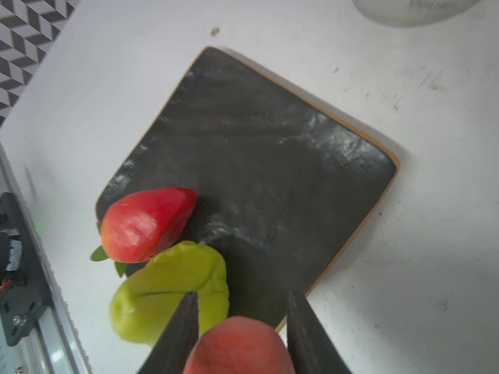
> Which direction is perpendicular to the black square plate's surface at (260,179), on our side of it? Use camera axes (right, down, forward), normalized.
x=-0.33, y=-0.19, z=-0.93
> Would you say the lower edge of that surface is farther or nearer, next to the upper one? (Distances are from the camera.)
Nearer
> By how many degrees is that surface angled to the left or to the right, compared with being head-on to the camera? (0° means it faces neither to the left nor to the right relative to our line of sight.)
To the left by 17 degrees
